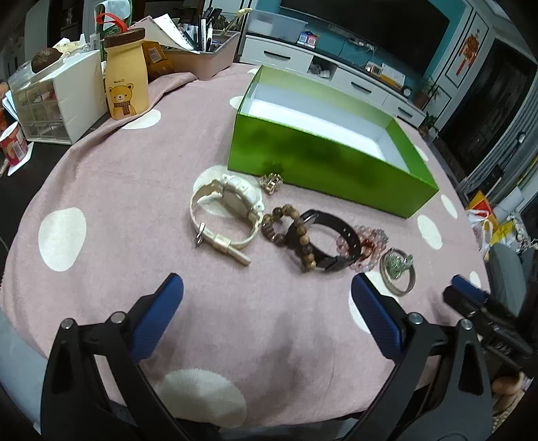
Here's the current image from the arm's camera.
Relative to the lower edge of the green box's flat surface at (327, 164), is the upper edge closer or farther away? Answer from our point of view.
closer

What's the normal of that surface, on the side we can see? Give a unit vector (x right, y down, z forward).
[-0.09, 0.82, -0.56]

